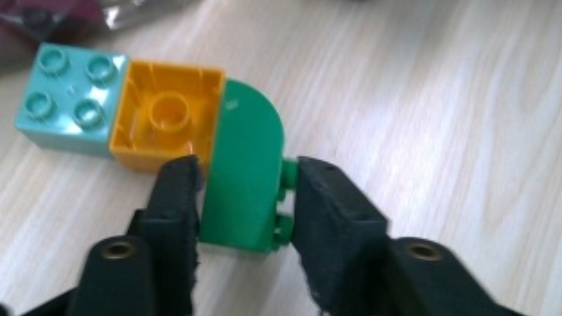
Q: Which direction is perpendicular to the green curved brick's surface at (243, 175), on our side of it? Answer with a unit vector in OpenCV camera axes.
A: [0.16, -0.30, -0.94]
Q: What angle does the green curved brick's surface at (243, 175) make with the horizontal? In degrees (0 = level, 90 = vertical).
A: 1 degree
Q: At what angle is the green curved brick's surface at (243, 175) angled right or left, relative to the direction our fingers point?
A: 0 degrees
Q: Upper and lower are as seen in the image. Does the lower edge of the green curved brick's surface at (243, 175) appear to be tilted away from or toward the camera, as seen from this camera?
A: toward
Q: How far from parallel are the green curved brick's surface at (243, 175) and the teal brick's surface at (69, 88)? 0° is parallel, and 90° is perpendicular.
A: 3 degrees
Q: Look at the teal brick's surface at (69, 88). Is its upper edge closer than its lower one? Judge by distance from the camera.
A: no
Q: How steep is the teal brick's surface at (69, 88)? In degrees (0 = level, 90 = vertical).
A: 3 degrees
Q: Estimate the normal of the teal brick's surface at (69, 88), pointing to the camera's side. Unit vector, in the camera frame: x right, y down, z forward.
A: [0.13, -0.26, -0.96]
